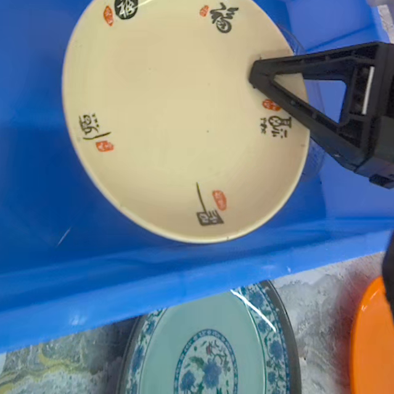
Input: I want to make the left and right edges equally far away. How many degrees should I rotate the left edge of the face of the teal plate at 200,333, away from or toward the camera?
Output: Turn it 39° away from the camera.
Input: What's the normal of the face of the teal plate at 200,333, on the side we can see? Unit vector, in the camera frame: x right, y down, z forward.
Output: x=0.62, y=-0.06, z=-0.78
